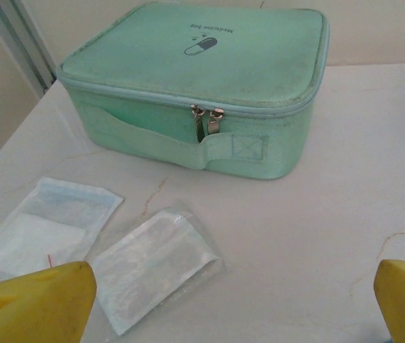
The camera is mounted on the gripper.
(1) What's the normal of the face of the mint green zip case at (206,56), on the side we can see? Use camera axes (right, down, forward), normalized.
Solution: x=-0.12, y=-0.66, z=-0.74
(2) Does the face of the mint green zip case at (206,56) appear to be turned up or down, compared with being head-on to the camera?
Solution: Up.
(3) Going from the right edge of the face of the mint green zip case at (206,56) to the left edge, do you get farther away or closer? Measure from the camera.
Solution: Farther away.
